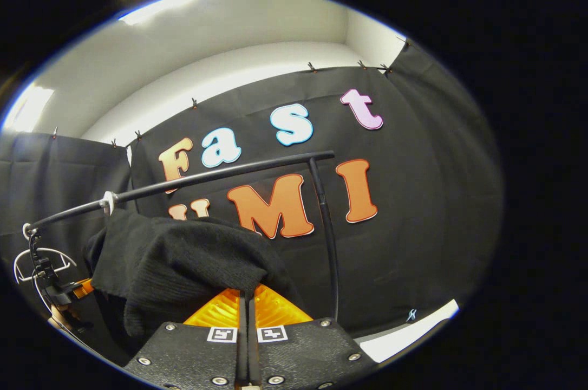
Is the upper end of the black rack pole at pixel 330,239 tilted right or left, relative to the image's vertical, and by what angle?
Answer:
9 deg left
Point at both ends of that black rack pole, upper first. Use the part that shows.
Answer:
309,158 and 334,321
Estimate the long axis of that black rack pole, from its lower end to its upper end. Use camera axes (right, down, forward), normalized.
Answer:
(-0.23, -0.97, 0.06)
